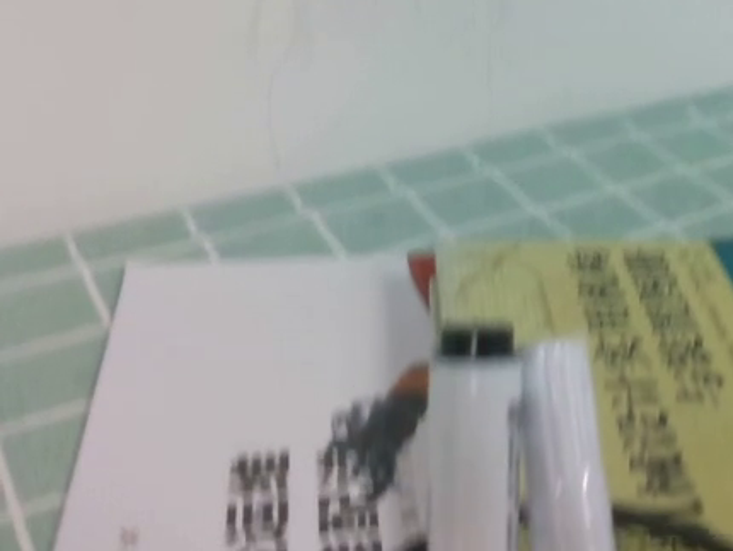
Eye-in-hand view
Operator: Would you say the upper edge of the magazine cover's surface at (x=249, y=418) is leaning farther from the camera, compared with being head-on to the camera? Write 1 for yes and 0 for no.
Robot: 1
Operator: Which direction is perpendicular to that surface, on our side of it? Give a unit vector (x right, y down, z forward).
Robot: (-0.01, -0.83, -0.55)
